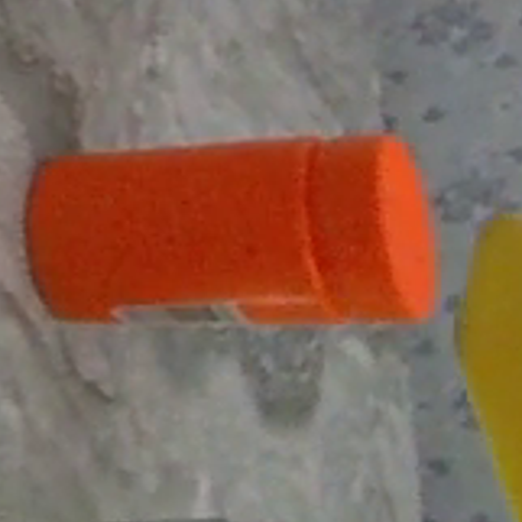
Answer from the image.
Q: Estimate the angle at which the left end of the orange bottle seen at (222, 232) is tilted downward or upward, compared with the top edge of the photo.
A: down by 1°
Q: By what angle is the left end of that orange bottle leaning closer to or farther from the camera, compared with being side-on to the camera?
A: farther by 23°
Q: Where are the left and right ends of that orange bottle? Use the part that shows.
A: (29, 234) and (432, 229)
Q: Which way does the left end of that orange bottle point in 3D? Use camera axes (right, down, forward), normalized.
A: [-0.93, 0.04, 0.36]
